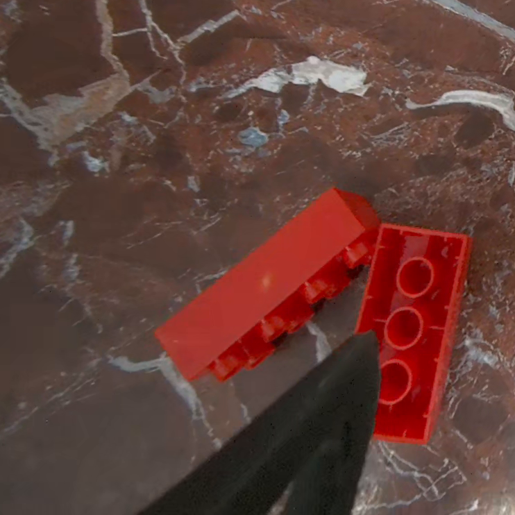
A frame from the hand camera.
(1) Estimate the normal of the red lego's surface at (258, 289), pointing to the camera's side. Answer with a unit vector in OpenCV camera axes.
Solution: [-0.46, -0.02, -0.89]
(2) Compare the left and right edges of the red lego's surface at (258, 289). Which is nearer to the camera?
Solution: Right.
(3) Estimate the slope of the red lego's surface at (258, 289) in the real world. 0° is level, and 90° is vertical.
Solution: 0°.
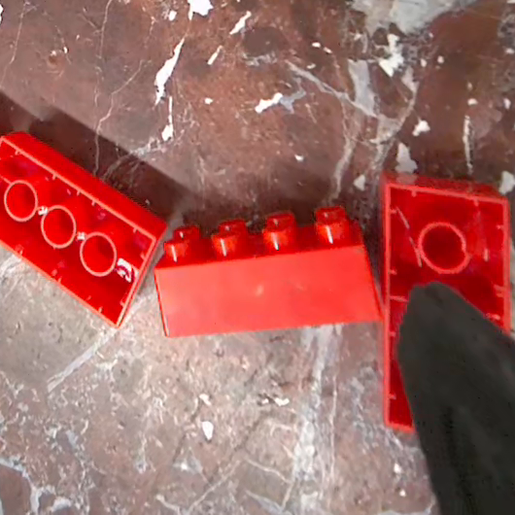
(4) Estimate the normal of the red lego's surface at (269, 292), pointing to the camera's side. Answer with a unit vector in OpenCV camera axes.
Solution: [-0.08, 0.29, -0.95]
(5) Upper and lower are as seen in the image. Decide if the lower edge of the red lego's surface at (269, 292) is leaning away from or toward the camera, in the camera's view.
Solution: Away.
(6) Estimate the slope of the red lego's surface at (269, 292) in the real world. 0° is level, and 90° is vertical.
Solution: 2°.
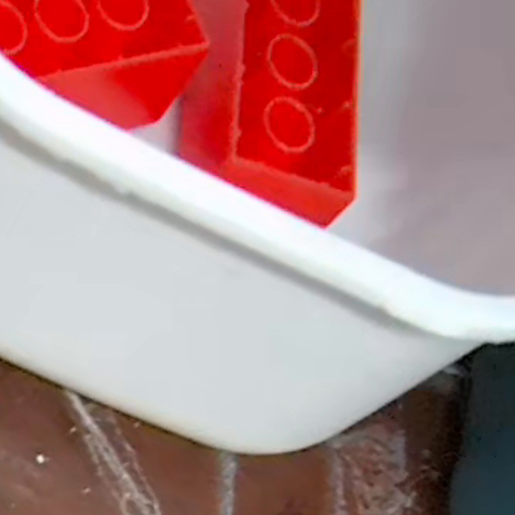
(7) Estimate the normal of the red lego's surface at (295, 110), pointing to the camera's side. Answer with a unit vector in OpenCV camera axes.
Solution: [0.45, -0.54, -0.71]
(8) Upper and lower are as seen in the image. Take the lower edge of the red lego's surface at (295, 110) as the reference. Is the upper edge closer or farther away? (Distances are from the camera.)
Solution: Farther away.
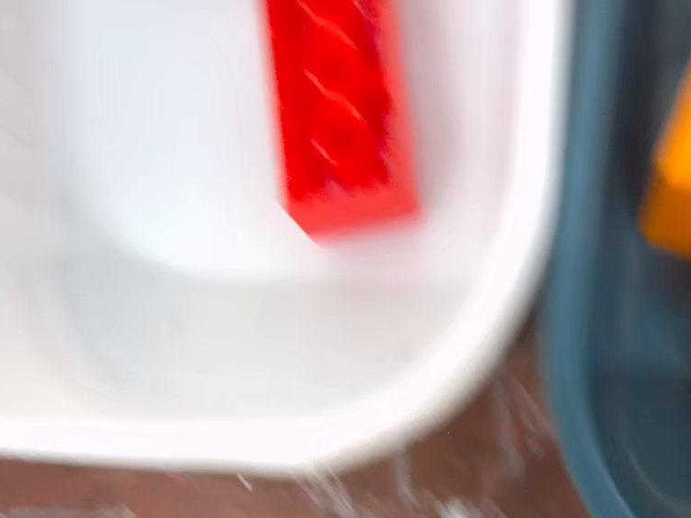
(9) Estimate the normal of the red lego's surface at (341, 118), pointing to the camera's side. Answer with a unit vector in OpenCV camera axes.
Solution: [-0.25, -0.35, -0.90]
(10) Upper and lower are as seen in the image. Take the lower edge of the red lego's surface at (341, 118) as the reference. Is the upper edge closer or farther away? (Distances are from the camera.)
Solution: Farther away.
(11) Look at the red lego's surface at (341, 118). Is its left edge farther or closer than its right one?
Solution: Farther.
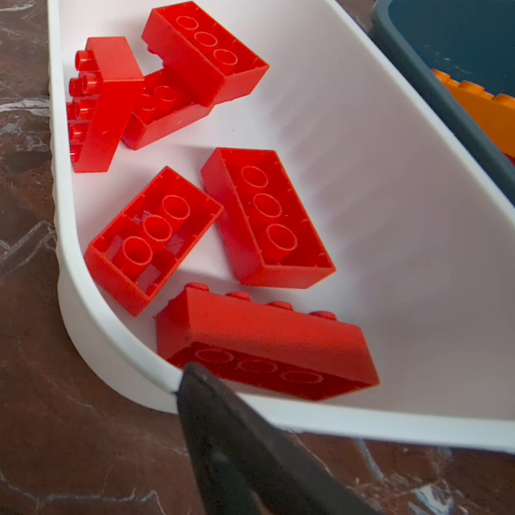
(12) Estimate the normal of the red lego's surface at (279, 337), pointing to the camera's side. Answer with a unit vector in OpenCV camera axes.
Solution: [0.49, -0.40, -0.78]
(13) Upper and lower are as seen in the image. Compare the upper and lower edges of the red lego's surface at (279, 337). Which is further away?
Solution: Upper.
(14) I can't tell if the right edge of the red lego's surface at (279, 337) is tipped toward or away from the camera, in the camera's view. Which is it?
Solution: Away.
